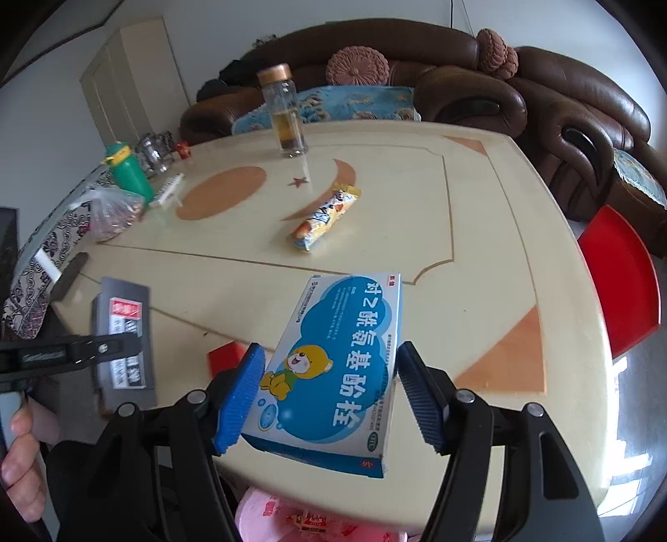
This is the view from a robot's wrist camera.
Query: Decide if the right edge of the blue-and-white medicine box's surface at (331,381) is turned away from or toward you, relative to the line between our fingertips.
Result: Toward
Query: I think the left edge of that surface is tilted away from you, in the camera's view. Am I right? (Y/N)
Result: Y
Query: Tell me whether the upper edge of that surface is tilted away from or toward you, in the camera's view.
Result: Away
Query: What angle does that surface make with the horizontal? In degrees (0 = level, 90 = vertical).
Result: 13°
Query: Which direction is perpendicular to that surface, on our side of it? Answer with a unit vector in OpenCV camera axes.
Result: (-0.20, -0.79, -0.57)
